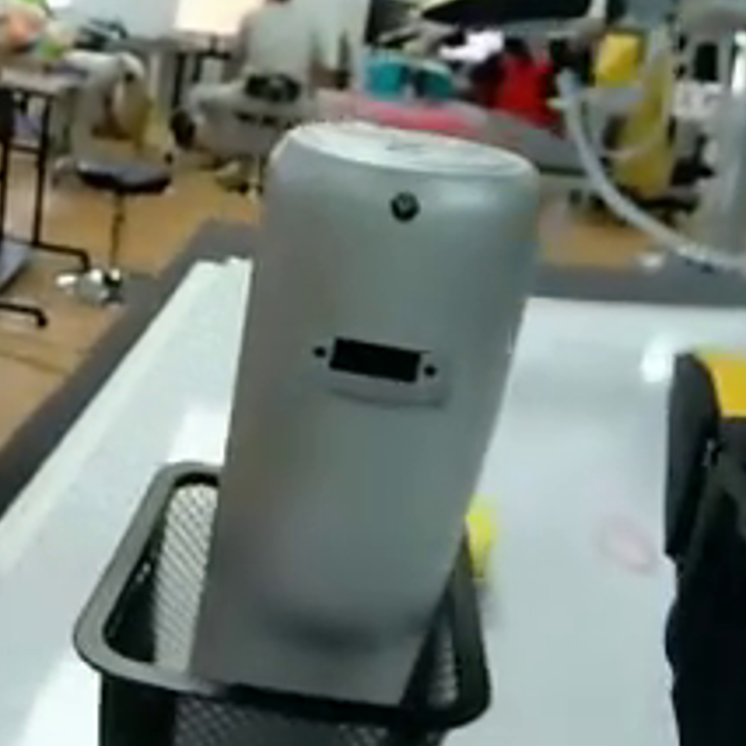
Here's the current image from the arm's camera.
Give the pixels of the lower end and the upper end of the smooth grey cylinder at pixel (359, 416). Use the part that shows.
(292, 693) and (408, 129)
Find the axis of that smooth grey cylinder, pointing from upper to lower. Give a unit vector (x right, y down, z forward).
[-0.16, 0.90, 0.42]
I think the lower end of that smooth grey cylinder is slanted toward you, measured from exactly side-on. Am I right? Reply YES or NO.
NO
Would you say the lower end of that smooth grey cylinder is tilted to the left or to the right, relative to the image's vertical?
Left.
